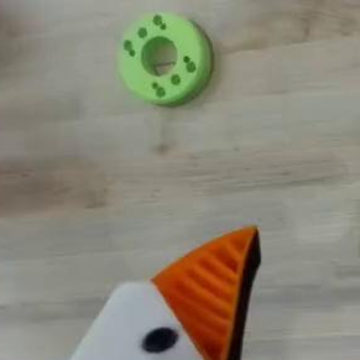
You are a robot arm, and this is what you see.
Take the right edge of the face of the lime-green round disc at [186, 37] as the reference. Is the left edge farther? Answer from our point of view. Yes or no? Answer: Yes.
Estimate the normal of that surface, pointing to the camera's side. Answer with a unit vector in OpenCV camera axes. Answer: x=-0.51, y=-0.06, z=-0.86
